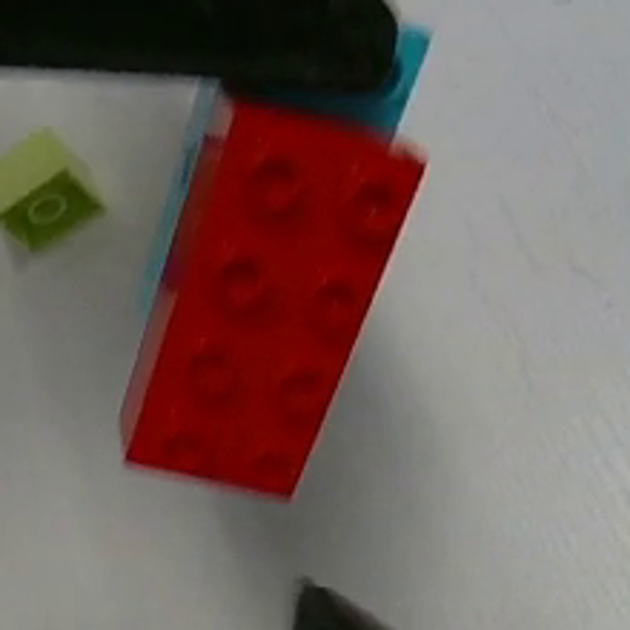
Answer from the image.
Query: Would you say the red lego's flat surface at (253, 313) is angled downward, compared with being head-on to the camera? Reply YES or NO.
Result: YES
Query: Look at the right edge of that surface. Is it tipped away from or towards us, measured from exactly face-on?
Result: Away
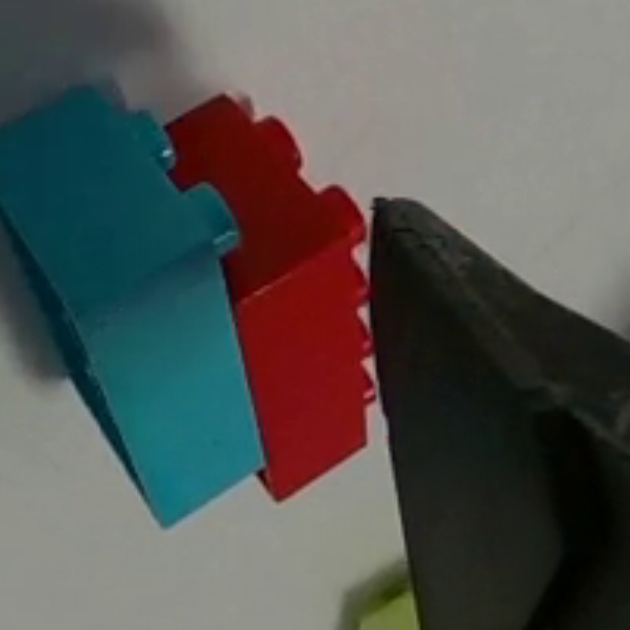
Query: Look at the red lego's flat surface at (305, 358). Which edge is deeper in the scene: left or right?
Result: Right
